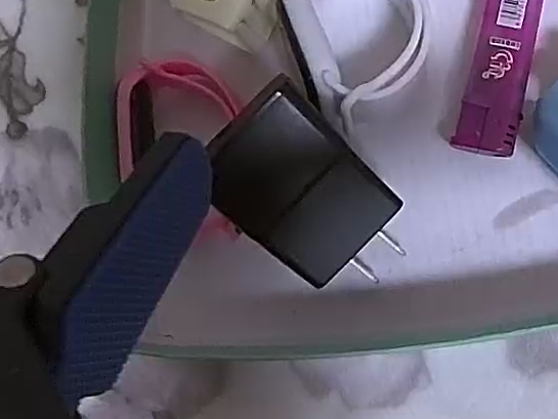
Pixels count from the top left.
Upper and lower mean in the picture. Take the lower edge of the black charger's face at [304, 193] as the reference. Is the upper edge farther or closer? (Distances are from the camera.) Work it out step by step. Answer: Normal (right, down, forward): [0.11, 0.28, -0.95]
Result: closer
